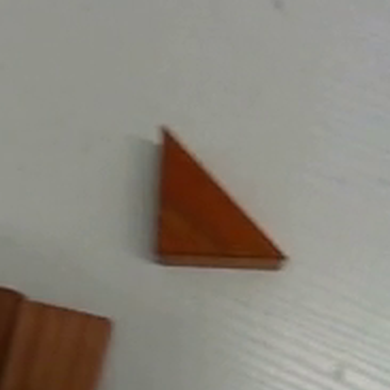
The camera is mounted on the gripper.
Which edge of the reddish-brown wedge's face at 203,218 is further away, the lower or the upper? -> Upper.
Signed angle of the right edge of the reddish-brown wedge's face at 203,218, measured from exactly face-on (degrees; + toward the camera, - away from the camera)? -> 1
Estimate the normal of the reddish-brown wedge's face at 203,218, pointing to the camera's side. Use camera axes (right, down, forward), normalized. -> (-0.03, -0.17, -0.98)
